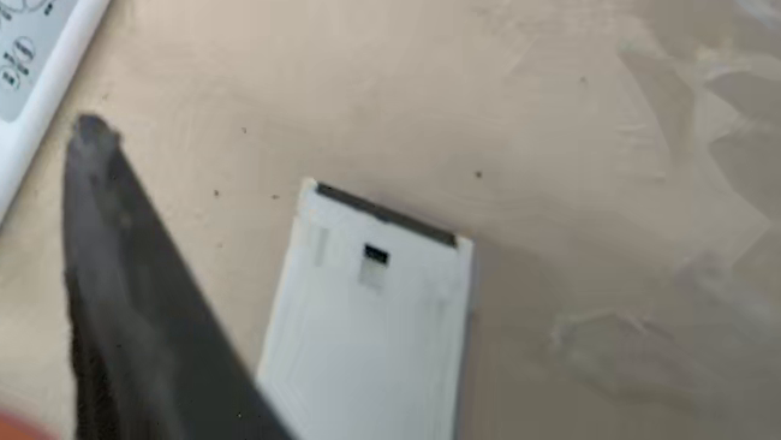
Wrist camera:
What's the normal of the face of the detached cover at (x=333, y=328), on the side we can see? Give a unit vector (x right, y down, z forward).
x=0.02, y=-0.47, z=-0.88
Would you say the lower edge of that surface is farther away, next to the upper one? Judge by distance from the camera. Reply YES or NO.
NO
